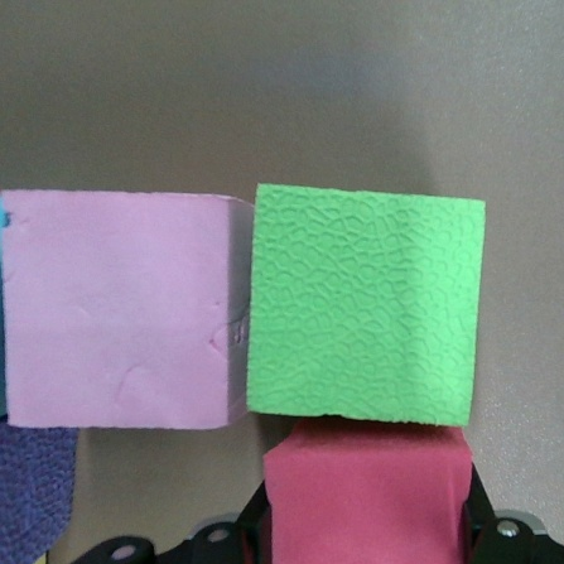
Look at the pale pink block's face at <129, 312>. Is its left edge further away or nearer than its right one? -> further away
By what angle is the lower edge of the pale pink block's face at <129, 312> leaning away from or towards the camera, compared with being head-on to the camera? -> away by 4°
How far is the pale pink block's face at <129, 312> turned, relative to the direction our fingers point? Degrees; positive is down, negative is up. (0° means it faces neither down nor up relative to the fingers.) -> -3
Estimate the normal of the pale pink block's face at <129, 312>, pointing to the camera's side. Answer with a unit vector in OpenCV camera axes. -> [-0.19, 0.01, -0.98]
